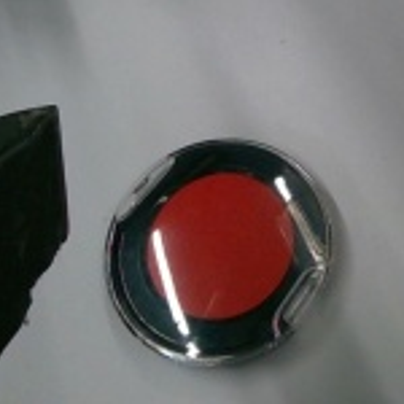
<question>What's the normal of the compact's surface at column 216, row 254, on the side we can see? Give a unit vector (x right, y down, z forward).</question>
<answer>[-0.21, -0.39, -0.90]</answer>
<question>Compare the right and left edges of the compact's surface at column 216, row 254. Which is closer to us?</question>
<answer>The right edge.</answer>
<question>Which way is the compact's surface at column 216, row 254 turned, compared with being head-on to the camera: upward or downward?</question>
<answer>Upward.</answer>
